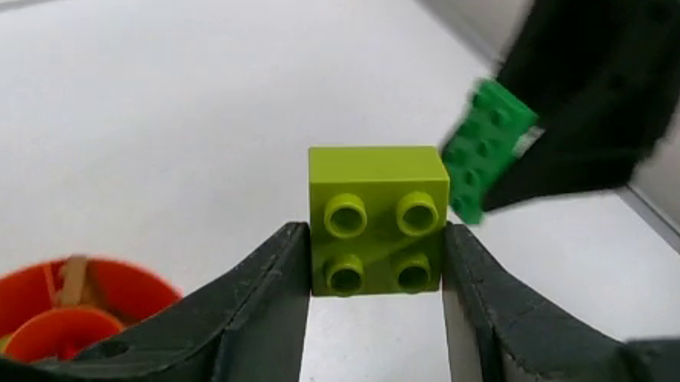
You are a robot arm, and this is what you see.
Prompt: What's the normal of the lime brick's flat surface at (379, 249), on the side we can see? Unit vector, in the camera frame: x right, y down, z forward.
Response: [-0.02, 0.40, -0.92]

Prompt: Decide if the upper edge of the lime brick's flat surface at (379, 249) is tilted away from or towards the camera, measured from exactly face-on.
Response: Towards the camera

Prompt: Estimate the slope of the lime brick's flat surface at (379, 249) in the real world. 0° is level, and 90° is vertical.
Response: 61 degrees

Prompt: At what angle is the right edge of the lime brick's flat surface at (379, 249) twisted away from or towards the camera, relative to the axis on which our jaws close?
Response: Away from the camera by 4 degrees

